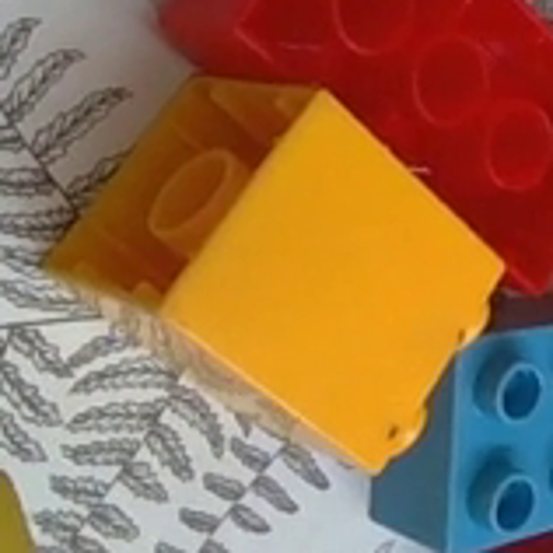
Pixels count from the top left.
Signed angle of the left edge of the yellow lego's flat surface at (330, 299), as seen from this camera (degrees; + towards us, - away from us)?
34
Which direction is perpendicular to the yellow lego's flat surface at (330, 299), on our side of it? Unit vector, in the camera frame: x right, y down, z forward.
x=0.51, y=0.16, z=-0.84
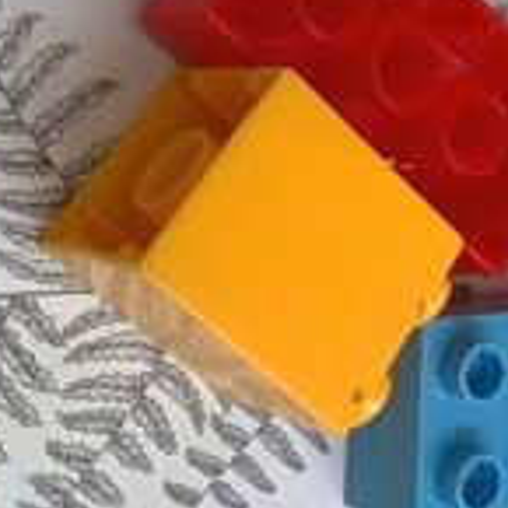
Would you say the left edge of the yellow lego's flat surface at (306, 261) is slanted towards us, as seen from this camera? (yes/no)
yes
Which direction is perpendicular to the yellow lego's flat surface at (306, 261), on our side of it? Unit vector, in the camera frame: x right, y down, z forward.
x=0.49, y=0.10, z=-0.86
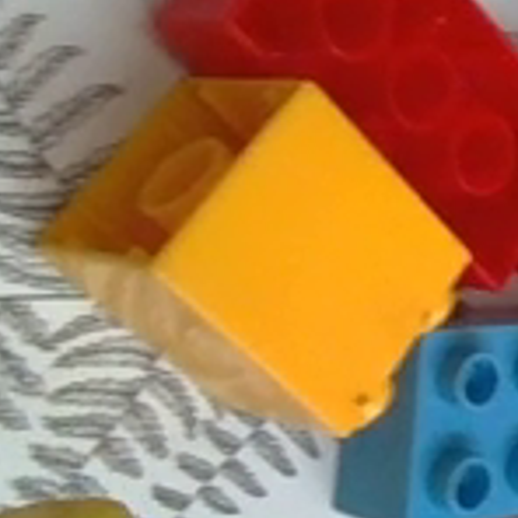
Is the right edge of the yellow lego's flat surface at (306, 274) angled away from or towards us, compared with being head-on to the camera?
away
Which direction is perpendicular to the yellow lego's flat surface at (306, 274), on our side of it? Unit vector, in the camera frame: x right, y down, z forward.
x=0.53, y=0.10, z=-0.84
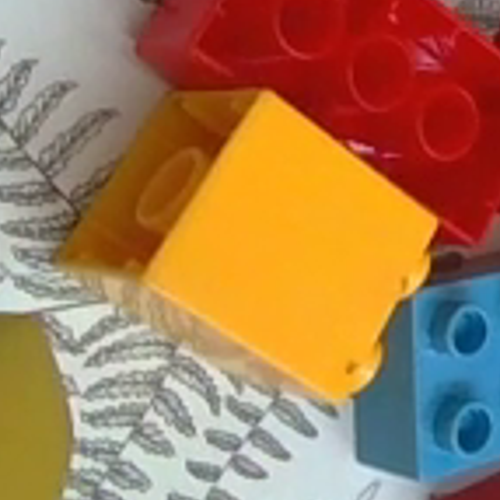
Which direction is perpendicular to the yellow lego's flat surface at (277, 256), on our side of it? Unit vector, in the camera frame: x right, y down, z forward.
x=0.47, y=0.08, z=-0.88
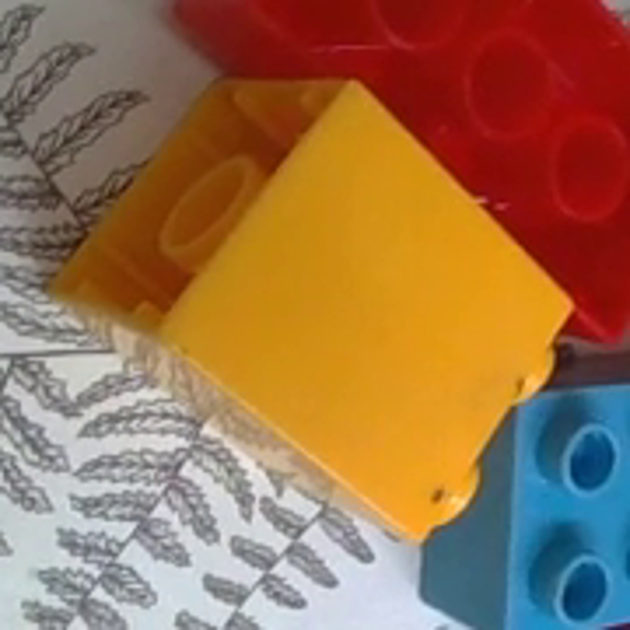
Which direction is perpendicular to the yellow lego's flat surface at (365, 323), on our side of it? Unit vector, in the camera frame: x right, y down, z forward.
x=0.48, y=0.14, z=-0.87
